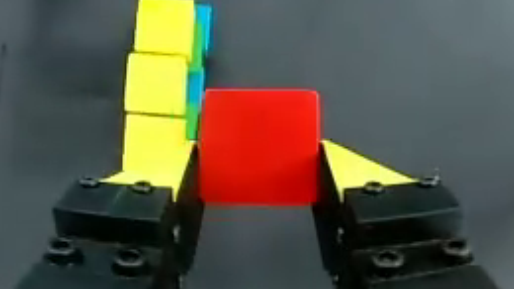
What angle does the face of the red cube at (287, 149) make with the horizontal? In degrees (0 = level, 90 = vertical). 7 degrees.
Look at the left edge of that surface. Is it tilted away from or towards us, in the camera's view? Towards.
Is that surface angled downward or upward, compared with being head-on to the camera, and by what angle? Up by 3 degrees.
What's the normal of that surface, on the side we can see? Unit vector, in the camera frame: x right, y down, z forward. x=0.16, y=-0.06, z=-0.98
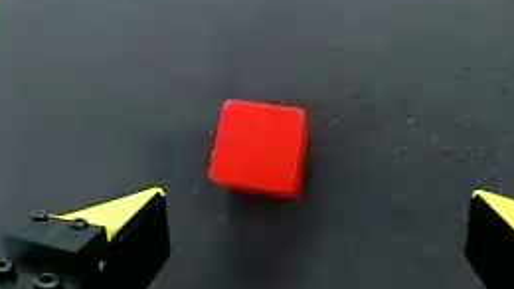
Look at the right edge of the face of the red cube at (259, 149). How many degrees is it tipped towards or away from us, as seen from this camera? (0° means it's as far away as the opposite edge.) Towards by 10 degrees.
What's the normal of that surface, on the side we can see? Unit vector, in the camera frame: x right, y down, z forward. x=-0.18, y=-0.21, z=-0.96
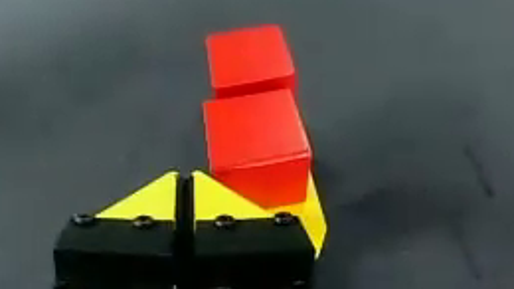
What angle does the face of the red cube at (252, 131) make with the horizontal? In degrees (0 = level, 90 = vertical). 1 degree.
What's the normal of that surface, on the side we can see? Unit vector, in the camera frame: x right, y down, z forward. x=-0.06, y=-0.60, z=-0.80
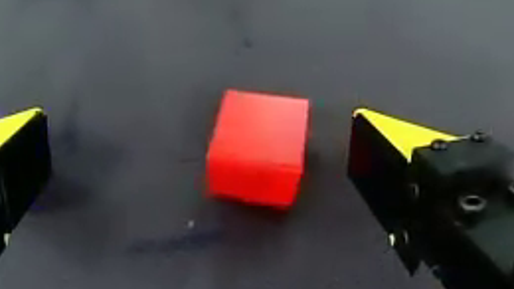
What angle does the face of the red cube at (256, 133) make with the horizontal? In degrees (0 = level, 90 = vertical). 3 degrees.
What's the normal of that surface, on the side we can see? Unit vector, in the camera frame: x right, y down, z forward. x=0.04, y=-0.48, z=-0.88
